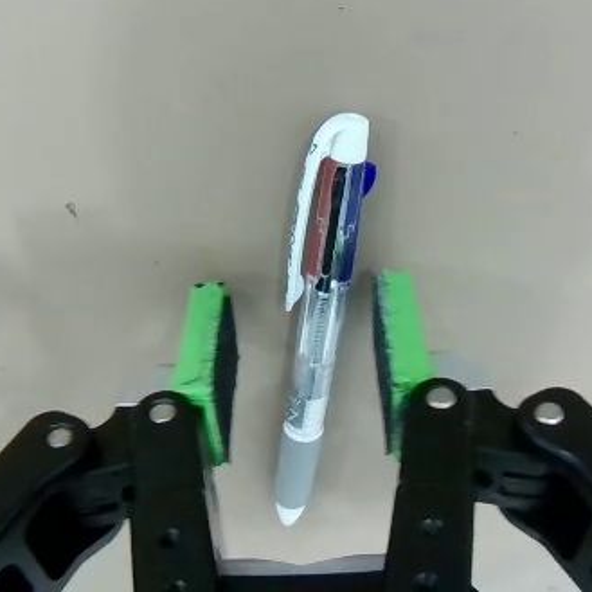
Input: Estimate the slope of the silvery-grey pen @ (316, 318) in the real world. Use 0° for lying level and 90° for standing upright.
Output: 2 degrees
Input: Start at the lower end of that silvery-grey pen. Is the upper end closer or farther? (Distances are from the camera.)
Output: closer
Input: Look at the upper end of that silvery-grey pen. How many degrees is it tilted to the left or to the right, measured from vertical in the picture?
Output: 7 degrees right
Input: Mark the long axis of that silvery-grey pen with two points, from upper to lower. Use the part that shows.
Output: (339, 112) and (291, 525)
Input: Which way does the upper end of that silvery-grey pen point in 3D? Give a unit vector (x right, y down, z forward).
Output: [0.07, -0.79, -0.61]
